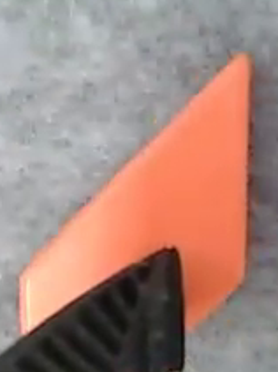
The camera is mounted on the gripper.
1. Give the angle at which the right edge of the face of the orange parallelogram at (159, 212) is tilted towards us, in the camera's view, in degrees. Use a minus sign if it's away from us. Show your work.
Normal (right, down, forward): (-0.13, 0.19, -0.97)
Result: 6
